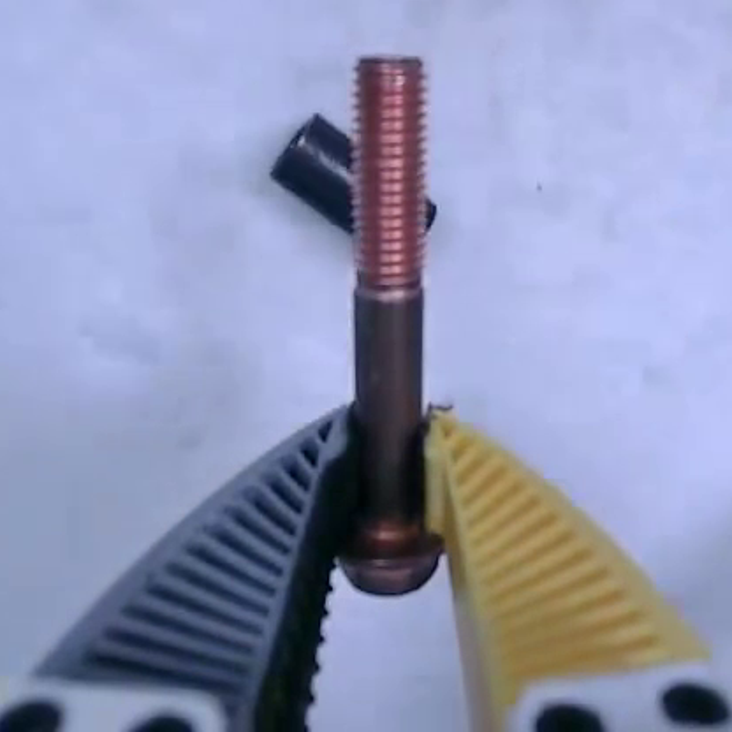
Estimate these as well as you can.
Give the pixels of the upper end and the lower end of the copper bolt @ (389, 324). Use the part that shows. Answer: (387, 58) and (390, 594)
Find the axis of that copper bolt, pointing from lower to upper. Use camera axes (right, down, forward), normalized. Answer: (-0.02, -0.90, -0.44)
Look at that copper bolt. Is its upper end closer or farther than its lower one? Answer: Closer
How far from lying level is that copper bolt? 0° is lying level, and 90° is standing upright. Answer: 4 degrees
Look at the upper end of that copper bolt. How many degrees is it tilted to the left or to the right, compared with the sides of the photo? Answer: 0 degrees
